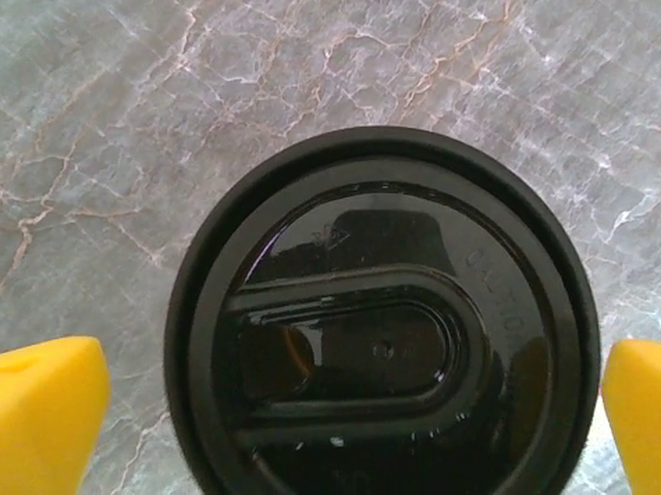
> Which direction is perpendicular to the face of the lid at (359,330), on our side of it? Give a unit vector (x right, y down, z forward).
(-0.10, 0.02, -0.99)
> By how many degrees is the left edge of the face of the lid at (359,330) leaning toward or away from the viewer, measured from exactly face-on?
3° away
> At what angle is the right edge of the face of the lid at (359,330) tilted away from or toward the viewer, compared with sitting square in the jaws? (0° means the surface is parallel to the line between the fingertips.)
3° toward
